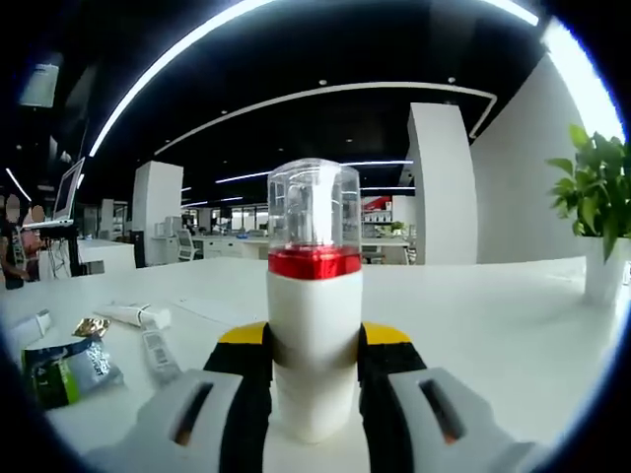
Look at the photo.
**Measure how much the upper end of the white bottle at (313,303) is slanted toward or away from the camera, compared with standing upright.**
Away by 3 degrees

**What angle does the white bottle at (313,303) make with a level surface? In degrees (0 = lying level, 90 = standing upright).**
87 degrees

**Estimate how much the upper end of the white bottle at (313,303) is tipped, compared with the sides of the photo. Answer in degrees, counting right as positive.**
0

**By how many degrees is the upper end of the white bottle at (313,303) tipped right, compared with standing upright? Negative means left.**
0

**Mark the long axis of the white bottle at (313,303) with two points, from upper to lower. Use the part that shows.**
(314,159) and (312,442)

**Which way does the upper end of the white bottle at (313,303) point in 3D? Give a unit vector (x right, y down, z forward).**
[0.01, -1.00, 0.01]

